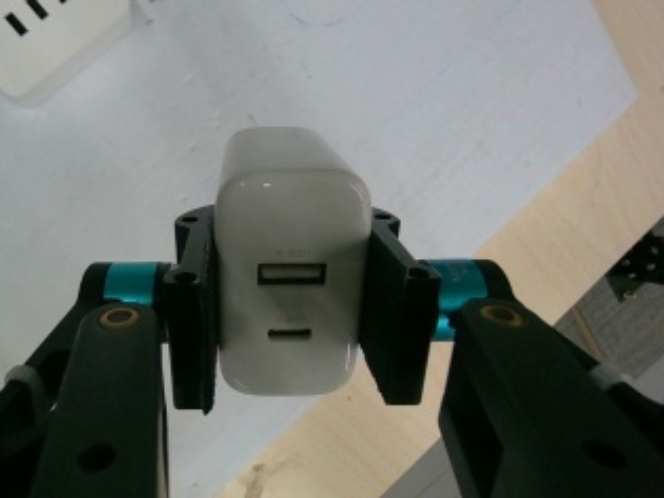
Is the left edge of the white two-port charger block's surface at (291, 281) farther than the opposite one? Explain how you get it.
Normal (right, down, forward): [0.21, 0.34, -0.92]
Result: No

